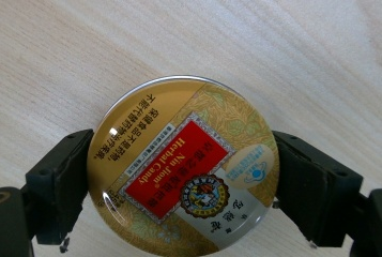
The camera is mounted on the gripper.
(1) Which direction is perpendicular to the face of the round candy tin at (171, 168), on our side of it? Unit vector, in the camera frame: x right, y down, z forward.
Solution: (0.11, 0.20, -0.97)
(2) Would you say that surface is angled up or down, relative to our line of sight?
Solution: Down.
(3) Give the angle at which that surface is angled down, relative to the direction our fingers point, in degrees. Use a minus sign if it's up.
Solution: -6
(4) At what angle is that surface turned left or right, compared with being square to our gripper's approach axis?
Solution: 2° left.
